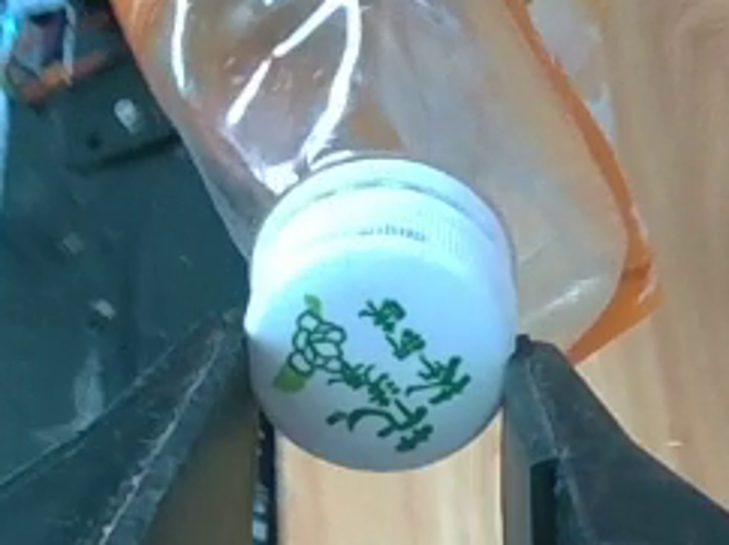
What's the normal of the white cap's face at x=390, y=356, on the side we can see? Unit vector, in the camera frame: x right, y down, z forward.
[-0.02, 0.35, -0.94]
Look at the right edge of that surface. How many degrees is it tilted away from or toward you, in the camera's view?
0°
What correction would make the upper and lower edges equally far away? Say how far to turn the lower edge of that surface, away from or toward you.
Turn it toward me by 24°
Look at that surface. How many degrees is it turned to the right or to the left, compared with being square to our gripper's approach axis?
Right by 3°
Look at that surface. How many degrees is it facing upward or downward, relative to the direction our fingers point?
Up by 33°
